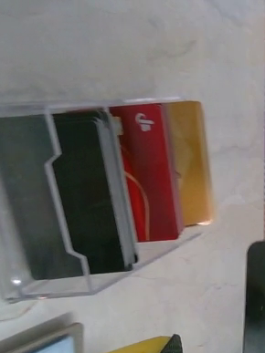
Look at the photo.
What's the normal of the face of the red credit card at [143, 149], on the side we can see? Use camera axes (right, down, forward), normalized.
(0.00, 0.03, -1.00)
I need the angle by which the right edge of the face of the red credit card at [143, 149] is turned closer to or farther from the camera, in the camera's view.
farther by 2 degrees
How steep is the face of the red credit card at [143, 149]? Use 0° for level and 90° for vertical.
52 degrees
